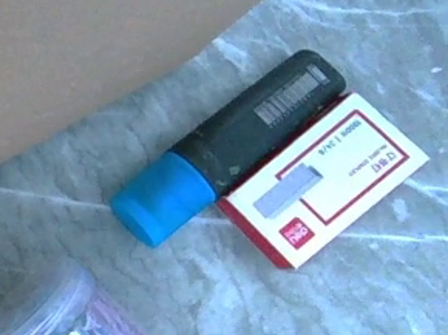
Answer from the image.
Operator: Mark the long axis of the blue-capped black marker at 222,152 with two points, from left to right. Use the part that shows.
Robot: 128,229 and 329,64
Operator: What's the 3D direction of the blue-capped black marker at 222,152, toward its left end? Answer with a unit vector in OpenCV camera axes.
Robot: [-0.66, 0.63, -0.42]
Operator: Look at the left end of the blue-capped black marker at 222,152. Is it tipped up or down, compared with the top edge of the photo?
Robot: Down.
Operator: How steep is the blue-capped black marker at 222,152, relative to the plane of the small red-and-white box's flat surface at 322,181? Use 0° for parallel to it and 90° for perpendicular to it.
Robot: 2°.
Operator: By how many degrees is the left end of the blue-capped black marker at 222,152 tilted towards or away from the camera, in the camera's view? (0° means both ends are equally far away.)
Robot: 26° towards.
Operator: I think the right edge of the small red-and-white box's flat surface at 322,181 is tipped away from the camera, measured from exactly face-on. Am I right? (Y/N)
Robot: Y
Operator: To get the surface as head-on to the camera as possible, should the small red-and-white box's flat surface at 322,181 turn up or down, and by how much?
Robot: Turn it 9° down.
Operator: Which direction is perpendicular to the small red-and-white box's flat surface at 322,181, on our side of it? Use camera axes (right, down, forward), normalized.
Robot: [0.39, -0.16, -0.91]
